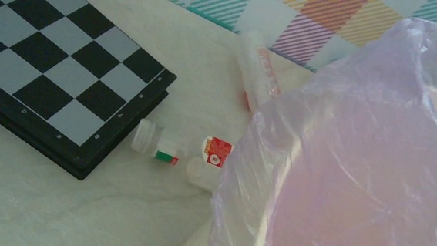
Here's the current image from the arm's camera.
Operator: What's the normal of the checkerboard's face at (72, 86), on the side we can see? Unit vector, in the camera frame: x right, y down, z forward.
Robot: (0.42, -0.48, -0.77)
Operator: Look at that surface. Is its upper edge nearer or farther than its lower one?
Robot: Farther
